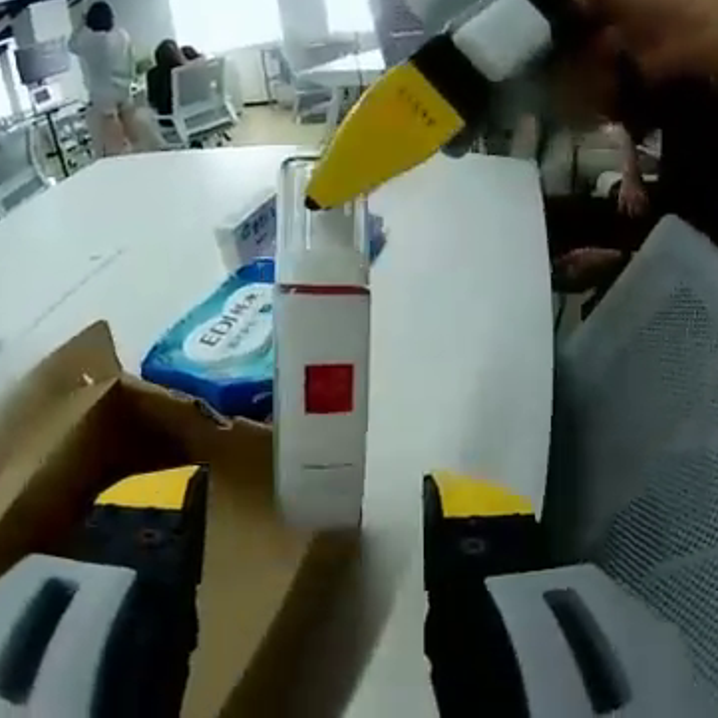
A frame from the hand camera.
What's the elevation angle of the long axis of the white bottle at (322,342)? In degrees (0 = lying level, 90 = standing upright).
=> 51°
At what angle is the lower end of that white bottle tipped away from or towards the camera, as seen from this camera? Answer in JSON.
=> {"direction": "away", "degrees": 6}
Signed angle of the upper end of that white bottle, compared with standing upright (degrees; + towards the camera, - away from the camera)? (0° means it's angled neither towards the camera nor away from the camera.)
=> -38
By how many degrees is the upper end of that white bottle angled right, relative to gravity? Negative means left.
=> 14
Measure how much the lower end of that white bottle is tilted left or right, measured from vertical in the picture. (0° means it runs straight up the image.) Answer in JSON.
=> {"direction": "left", "degrees": 2}
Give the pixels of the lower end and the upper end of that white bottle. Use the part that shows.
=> (315,528) and (328,156)
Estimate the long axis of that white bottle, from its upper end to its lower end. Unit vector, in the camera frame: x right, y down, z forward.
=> x=-0.04, y=0.99, z=0.13
